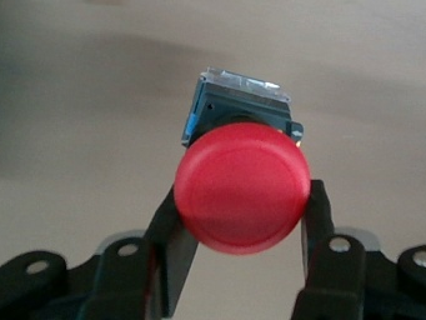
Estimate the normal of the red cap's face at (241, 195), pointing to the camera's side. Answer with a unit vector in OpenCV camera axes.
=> (-0.05, 0.38, -0.92)
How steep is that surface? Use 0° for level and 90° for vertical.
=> 3 degrees
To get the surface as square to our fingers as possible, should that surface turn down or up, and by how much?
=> turn it 2 degrees up
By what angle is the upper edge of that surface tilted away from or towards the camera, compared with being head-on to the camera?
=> 26 degrees towards
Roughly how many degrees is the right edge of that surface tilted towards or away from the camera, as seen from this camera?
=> 0 degrees
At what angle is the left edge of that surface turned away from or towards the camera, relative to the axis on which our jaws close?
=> 5 degrees towards
